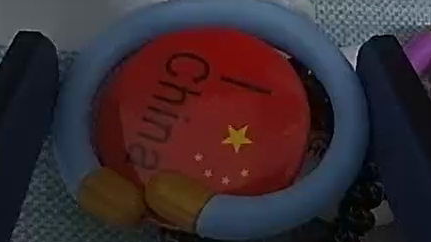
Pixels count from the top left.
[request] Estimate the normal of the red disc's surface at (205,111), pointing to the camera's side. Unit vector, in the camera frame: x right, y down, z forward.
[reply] [-0.11, -0.32, -0.94]
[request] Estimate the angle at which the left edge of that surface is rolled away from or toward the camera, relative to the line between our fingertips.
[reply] 8 deg away from the camera
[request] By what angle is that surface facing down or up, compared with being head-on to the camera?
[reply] 20 deg up
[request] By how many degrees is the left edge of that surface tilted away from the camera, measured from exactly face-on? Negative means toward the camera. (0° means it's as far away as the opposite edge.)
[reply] 7
